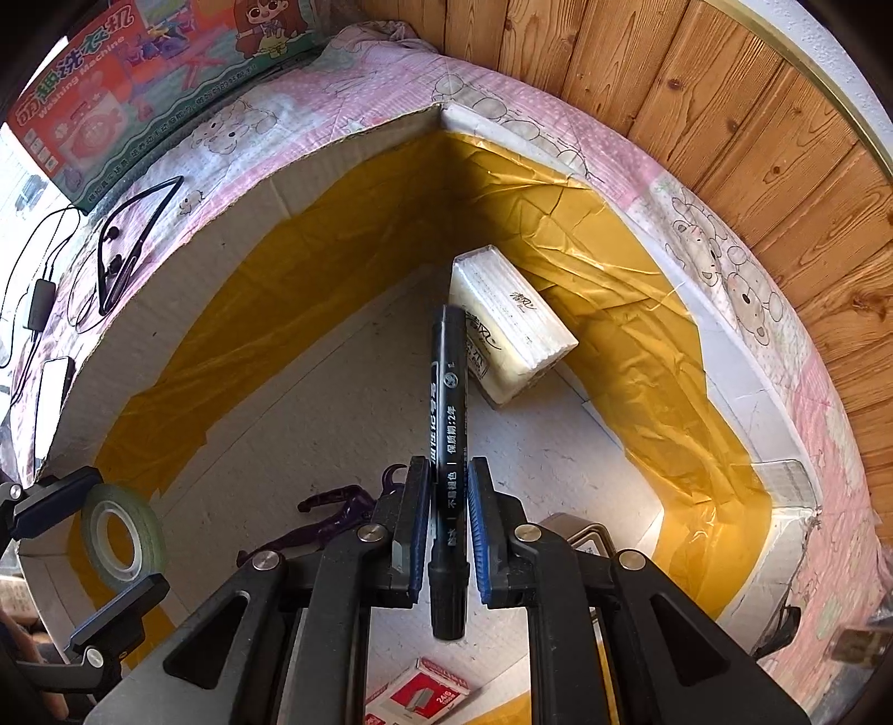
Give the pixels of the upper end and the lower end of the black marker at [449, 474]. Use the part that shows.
[447, 304] and [451, 641]

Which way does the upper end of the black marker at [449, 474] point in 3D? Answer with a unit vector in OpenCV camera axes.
(-0.01, -0.96, 0.28)

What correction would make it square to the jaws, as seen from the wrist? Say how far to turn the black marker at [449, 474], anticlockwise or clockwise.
Turn it 1 degree clockwise.

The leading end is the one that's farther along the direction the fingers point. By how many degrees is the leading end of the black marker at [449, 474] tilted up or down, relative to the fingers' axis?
61 degrees up.

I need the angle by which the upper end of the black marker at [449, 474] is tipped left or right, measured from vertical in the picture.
1 degree left.

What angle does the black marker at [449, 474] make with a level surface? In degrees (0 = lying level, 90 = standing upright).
1 degree.

